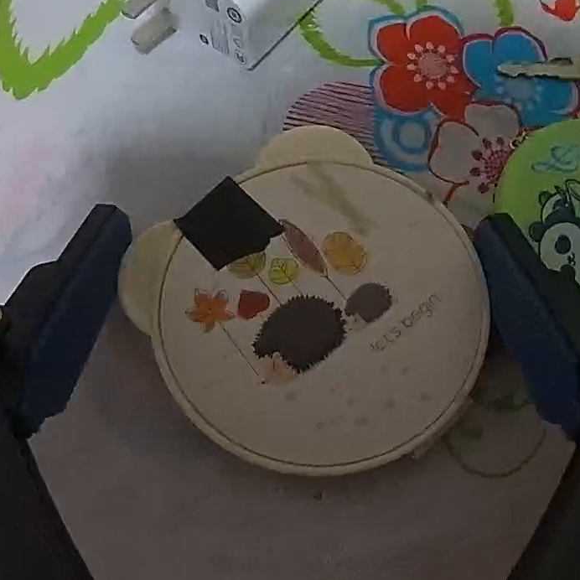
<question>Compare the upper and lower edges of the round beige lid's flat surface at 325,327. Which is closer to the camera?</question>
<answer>the lower edge</answer>
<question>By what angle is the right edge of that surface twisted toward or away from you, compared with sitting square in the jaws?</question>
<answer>toward me by 1 deg</answer>
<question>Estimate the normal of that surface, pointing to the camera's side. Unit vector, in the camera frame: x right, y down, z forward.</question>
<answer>(-0.02, -0.24, -0.97)</answer>
